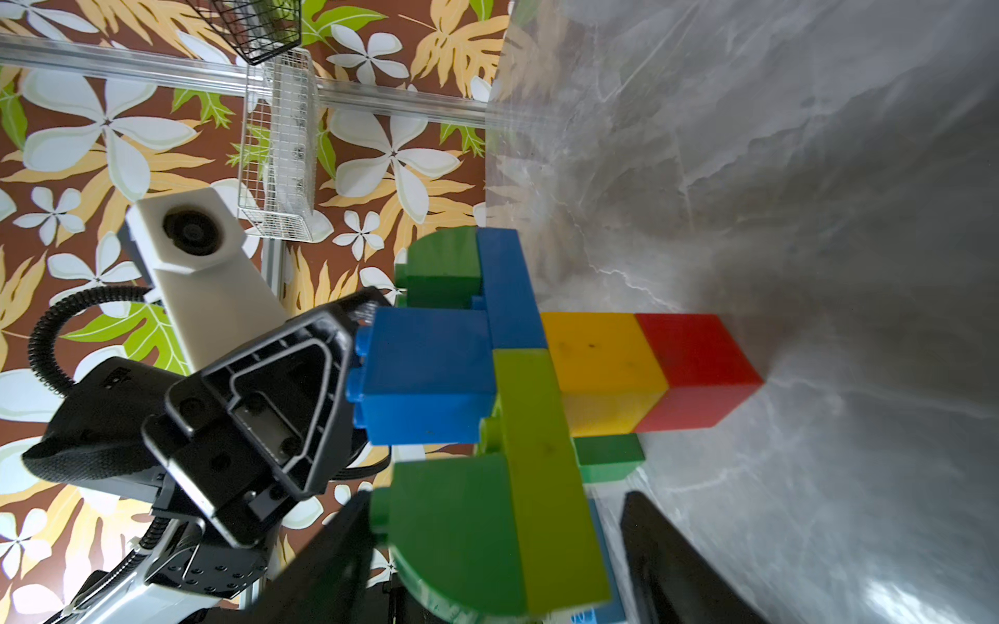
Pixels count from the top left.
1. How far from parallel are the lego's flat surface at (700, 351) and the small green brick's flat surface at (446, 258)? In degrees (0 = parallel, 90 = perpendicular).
1°.
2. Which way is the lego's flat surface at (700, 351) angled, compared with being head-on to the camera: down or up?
Up.
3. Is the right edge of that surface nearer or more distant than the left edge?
More distant.
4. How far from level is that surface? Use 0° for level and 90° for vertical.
88°.
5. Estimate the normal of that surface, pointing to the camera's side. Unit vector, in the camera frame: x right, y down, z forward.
[0.13, -0.68, -0.72]
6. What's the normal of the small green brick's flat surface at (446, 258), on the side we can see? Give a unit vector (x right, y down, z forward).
[0.11, -0.67, -0.73]
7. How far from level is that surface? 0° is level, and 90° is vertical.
87°.
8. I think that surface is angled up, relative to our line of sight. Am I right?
Yes.
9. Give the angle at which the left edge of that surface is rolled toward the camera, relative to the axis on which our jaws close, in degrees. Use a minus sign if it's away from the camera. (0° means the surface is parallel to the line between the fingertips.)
6
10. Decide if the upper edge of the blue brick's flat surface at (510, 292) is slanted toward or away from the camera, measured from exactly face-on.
Away from the camera.
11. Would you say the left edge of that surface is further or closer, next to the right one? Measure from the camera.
Closer.
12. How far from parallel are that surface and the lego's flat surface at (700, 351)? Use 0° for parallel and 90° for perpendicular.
1°.
